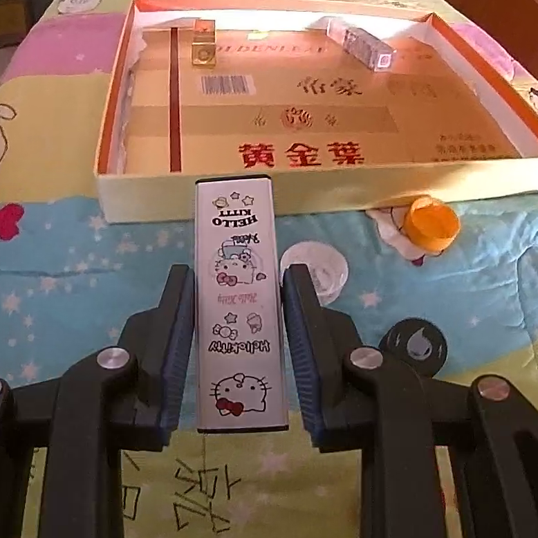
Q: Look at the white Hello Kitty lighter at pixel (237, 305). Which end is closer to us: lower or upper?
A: The lower end.
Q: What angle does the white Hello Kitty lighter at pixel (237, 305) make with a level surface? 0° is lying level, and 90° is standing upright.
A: 12 degrees.
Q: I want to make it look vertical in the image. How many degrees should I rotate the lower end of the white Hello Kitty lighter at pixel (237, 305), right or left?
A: Turn it 1 degree left.
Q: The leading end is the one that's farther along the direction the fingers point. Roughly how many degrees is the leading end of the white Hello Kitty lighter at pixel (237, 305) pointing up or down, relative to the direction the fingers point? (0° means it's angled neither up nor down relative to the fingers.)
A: 40 degrees up.
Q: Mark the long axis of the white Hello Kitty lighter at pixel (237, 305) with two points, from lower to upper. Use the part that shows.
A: (241, 434) and (235, 176)
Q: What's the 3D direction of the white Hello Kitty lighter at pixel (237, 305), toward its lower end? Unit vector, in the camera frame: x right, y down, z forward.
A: x=0.05, y=0.93, z=-0.36
